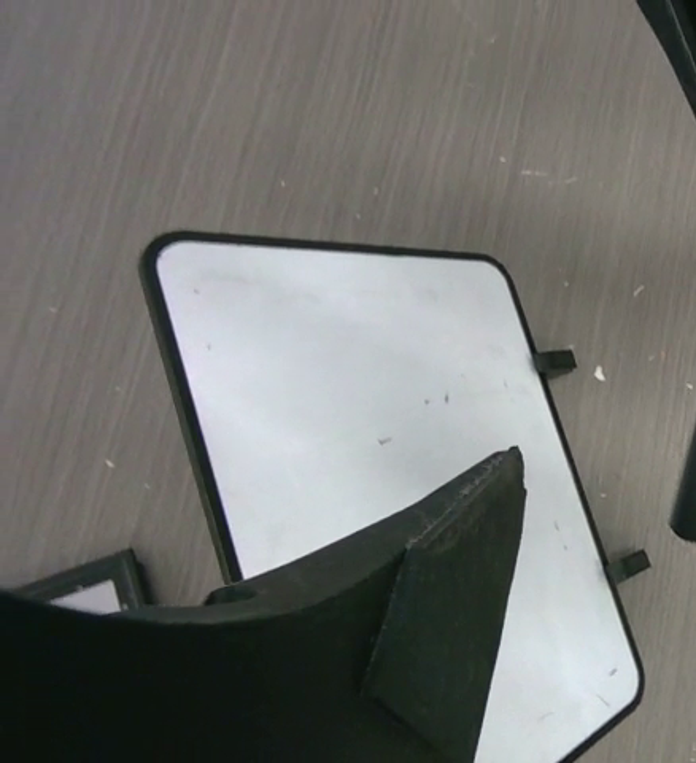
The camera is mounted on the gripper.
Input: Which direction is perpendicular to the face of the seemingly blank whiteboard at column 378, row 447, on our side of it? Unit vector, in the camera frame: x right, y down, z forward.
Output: (0.48, -0.34, -0.81)
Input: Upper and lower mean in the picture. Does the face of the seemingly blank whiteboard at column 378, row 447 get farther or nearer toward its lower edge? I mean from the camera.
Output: Nearer
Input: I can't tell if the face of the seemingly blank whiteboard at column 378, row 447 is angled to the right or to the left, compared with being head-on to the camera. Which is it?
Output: To the right
